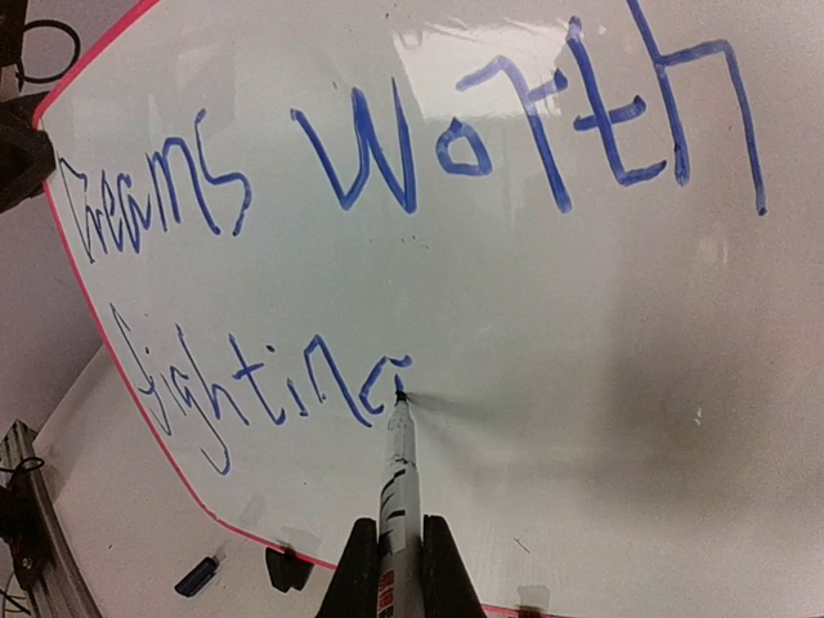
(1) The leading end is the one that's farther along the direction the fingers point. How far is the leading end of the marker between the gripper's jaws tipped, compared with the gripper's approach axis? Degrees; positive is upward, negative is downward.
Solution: -11
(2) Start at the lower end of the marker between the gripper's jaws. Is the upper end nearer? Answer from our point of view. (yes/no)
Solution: No.
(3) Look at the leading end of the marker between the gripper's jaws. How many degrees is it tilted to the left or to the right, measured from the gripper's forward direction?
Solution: 0 degrees.
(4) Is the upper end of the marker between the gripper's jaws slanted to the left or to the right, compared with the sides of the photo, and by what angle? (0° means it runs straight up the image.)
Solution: 0 degrees.
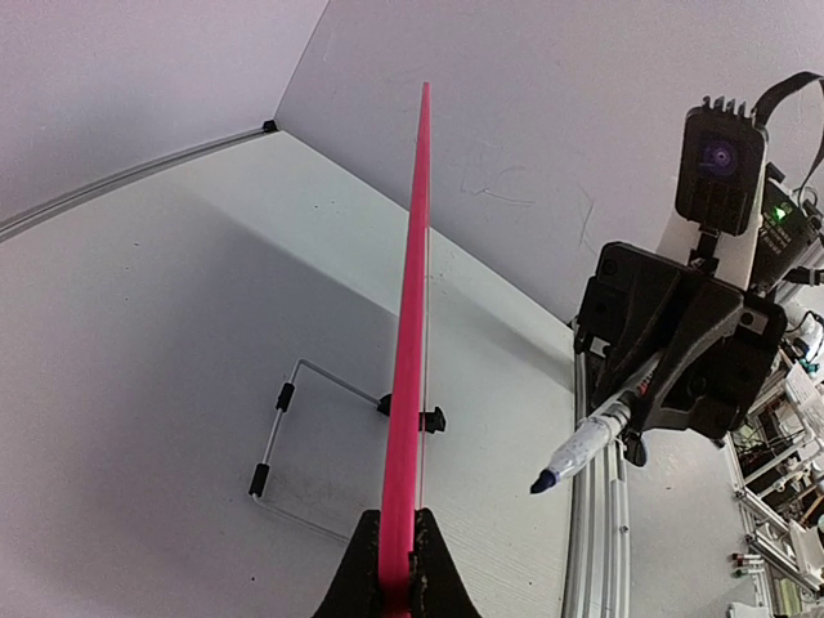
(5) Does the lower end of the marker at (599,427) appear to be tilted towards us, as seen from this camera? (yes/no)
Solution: Yes.
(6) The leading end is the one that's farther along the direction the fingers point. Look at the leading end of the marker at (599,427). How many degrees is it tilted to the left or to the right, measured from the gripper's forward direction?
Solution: 48 degrees to the right.
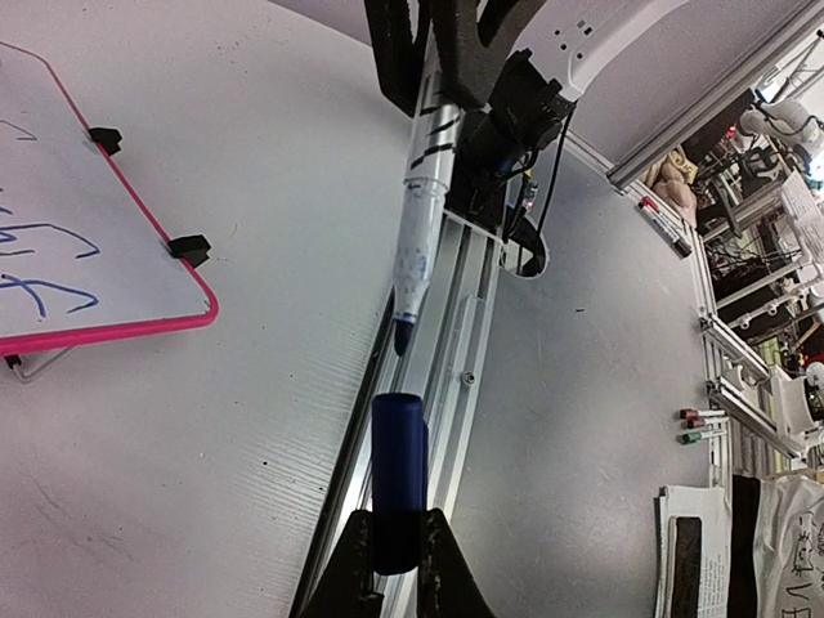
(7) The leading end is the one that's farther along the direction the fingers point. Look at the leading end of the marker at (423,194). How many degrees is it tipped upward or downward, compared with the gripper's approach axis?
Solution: 65 degrees upward.
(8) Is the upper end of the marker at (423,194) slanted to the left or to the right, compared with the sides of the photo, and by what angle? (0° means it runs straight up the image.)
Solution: 7 degrees to the right.
